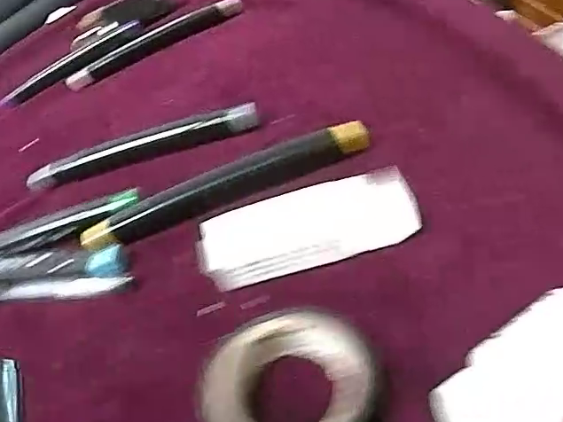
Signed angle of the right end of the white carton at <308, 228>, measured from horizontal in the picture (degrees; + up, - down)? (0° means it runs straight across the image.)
18
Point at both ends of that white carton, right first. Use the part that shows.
<415, 196> and <200, 265>
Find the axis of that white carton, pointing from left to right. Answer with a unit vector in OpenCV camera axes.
x=0.93, y=-0.36, z=-0.02
